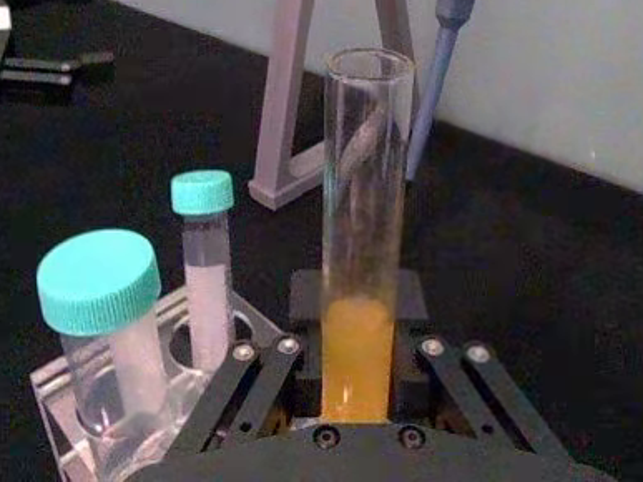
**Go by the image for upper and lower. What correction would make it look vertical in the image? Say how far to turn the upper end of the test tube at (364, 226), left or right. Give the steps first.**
Ends: upper (377, 50); lower (348, 422)
Result: Turn it left by 5°.

